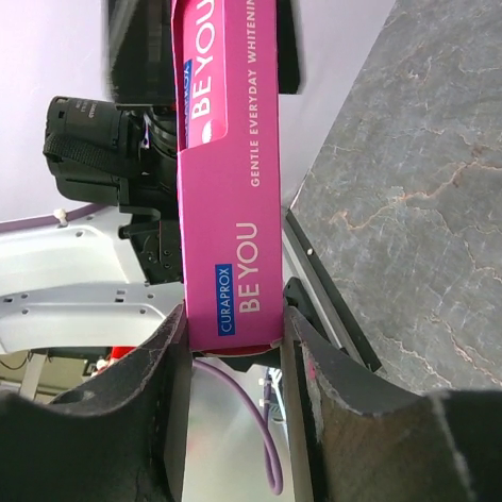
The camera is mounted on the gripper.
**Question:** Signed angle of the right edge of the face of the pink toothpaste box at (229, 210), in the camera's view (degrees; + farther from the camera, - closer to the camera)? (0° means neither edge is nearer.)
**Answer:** 3

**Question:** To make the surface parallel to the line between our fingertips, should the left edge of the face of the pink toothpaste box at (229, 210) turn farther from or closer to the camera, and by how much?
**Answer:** Turn it farther from the camera by 5 degrees.

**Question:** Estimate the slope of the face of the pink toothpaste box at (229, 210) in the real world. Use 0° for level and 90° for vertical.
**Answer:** 77 degrees.

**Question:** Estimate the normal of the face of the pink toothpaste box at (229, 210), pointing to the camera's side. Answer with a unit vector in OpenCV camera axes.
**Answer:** (0.10, 0.05, -0.99)

